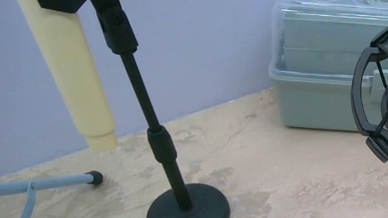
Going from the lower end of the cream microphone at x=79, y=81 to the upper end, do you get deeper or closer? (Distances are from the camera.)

closer

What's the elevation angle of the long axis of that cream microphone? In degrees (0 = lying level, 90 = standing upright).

84 degrees

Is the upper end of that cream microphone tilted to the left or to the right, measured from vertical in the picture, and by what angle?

left by 22 degrees

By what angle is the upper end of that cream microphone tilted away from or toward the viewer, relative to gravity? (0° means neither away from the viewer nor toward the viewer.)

away by 1 degree

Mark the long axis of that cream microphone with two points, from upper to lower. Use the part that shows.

x=45, y=0 and x=106, y=150

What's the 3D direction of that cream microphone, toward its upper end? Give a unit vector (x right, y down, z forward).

(-0.11, -0.87, -0.49)

